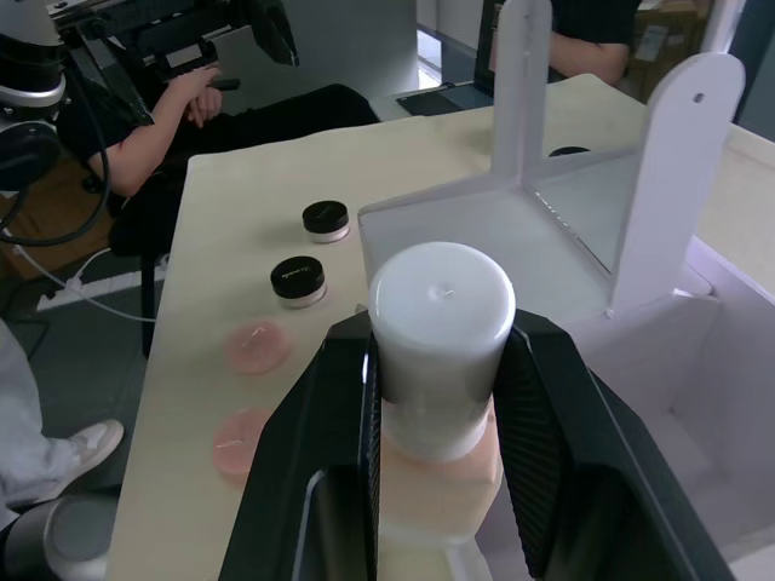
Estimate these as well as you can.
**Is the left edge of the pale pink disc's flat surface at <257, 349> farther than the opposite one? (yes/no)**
yes

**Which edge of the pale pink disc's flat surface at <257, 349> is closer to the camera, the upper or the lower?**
lower

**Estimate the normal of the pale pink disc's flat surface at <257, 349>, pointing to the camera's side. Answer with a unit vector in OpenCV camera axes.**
[-0.11, -0.75, -0.65]

